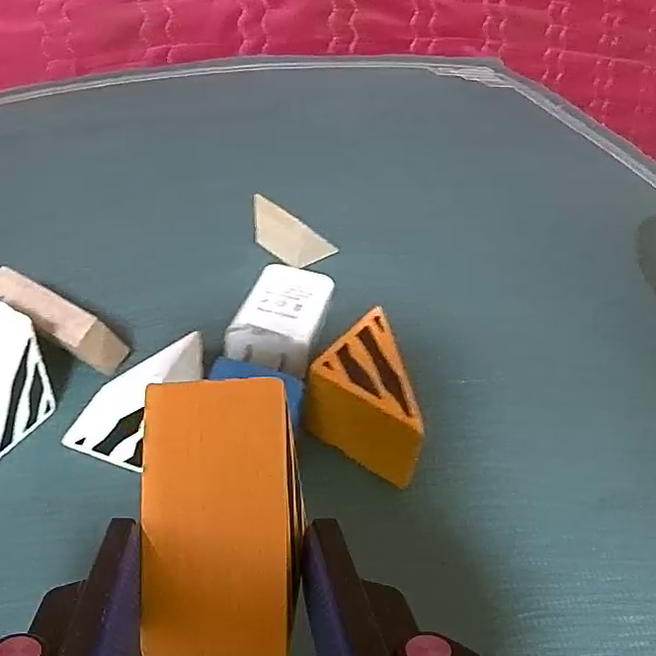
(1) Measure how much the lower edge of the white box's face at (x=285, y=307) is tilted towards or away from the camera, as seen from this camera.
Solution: 52° towards
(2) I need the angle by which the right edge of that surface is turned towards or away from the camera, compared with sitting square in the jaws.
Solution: 1° away
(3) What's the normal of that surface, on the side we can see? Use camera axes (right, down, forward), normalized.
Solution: x=0.14, y=-0.77, z=-0.62
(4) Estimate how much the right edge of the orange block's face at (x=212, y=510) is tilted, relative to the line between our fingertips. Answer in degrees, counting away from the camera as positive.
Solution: -20
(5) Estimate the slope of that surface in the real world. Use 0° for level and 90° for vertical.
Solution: 37°
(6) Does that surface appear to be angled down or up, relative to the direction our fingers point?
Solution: Up
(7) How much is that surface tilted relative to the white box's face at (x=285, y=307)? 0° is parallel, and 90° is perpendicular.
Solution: 39°
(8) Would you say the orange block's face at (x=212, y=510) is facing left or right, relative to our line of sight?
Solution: Left
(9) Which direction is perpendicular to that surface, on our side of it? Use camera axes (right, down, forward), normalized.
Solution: x=-0.18, y=-0.27, z=-0.94
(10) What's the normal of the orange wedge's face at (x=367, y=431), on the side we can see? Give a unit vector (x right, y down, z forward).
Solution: x=-0.56, y=0.47, z=-0.68
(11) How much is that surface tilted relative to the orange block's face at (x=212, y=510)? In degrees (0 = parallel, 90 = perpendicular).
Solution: 52°
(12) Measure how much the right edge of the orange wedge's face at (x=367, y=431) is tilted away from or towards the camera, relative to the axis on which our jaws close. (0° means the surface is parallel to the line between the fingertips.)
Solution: 41° towards
